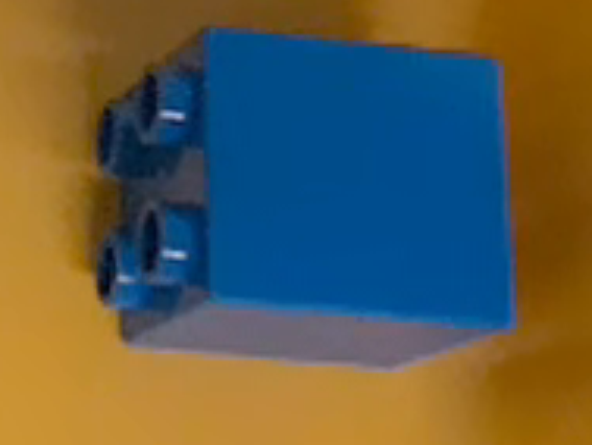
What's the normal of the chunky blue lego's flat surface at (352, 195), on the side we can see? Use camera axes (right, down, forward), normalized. x=0.36, y=-0.20, z=-0.91
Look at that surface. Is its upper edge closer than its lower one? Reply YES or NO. NO
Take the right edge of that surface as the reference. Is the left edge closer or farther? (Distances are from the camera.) Closer.
